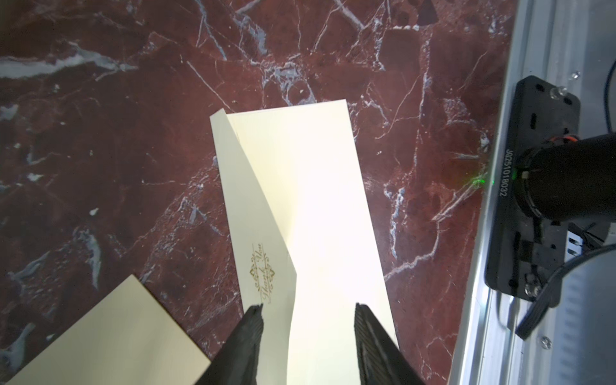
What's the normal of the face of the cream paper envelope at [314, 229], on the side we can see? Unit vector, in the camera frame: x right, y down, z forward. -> (0.19, -0.09, -0.98)
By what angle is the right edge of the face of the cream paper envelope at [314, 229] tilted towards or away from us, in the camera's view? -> away from us by 13 degrees
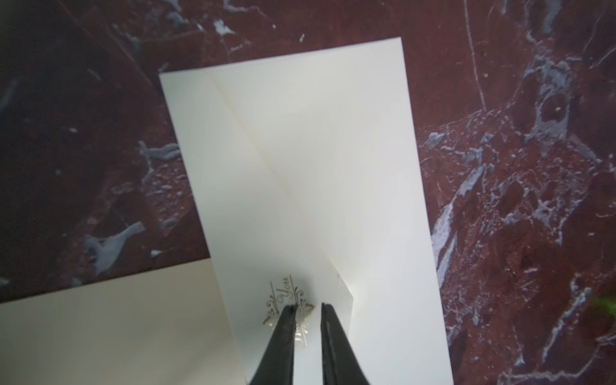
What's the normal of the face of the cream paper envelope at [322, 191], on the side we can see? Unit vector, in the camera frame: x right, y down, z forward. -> (0.19, 0.08, -0.98)
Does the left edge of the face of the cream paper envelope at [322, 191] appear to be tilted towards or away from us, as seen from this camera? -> towards us
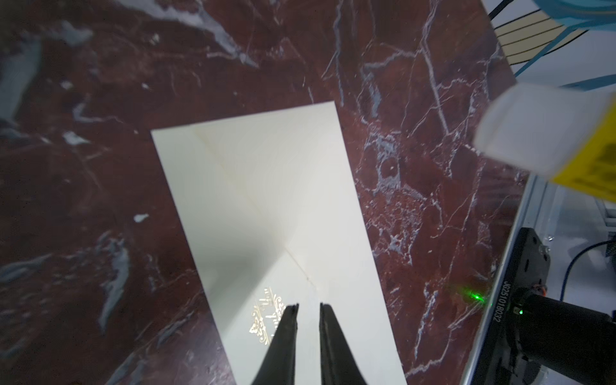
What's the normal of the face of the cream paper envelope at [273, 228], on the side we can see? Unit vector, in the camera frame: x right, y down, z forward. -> (0.45, -0.04, -0.89)
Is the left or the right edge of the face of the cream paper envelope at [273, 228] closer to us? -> the left edge
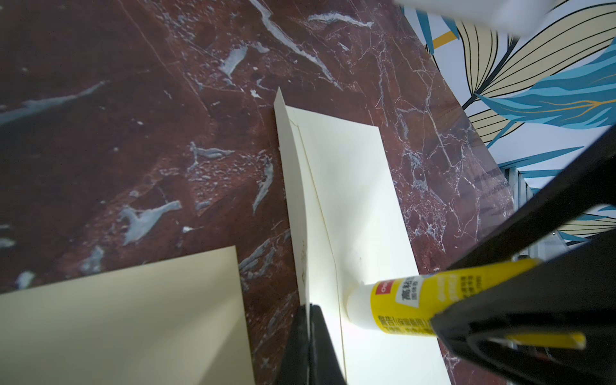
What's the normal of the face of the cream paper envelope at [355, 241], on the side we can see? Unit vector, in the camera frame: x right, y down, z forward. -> (0.53, -0.31, -0.79)
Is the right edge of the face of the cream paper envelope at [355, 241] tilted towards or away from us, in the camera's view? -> away from us
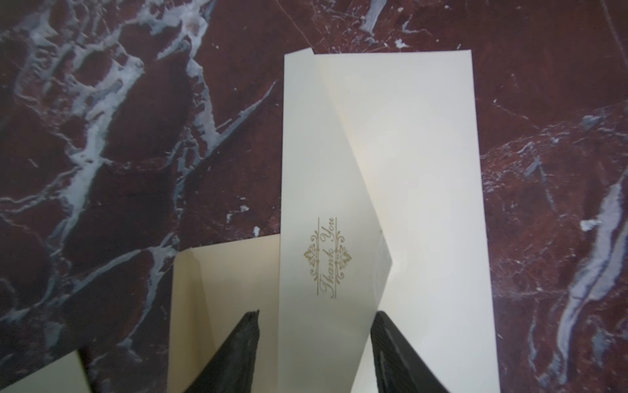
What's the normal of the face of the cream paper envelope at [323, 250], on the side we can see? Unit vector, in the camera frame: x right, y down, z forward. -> (-0.04, -0.12, -0.99)
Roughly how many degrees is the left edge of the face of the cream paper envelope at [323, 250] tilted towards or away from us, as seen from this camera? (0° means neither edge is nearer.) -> 0 degrees
